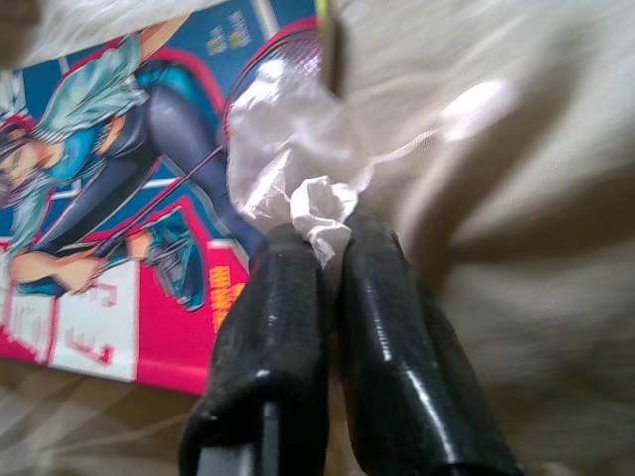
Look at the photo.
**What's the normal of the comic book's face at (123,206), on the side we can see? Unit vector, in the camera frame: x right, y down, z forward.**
(-0.43, -0.26, -0.87)

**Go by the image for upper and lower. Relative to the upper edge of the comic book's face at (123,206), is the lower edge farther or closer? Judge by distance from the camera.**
Closer.

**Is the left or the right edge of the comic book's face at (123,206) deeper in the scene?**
Left.

